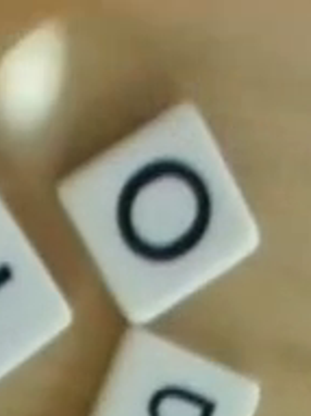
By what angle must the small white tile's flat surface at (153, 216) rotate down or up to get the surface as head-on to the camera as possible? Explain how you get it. Normal (right, down, forward): [0.27, -0.06, -0.96]
Result: Turn it 3 deg down
